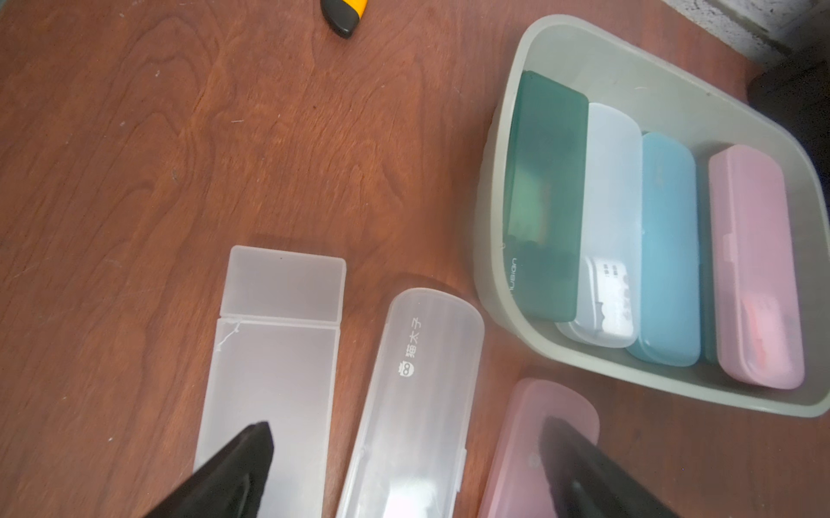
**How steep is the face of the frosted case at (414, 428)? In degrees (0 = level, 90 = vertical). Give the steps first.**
Normal (right, down, forward): x=0.24, y=-0.13, z=-0.96
Up: x=0.26, y=-0.20, z=-0.94
Result: 4°.

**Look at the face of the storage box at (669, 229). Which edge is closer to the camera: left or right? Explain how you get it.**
Normal (right, down, forward): x=0.31, y=-0.16, z=-0.94
Result: The left edge.

